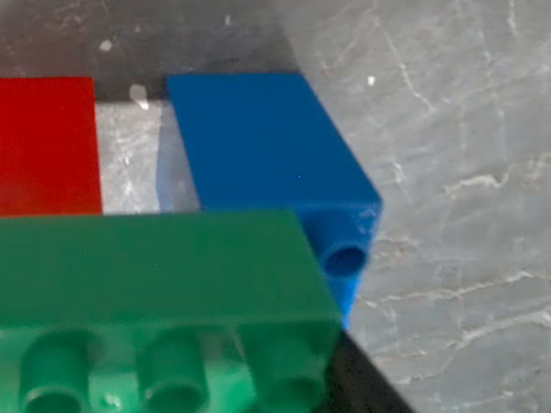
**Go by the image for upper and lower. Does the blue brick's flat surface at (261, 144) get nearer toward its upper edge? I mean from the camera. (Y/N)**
N

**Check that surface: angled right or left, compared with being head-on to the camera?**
right

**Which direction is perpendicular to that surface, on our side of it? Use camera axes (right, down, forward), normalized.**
(0.18, -0.68, -0.71)

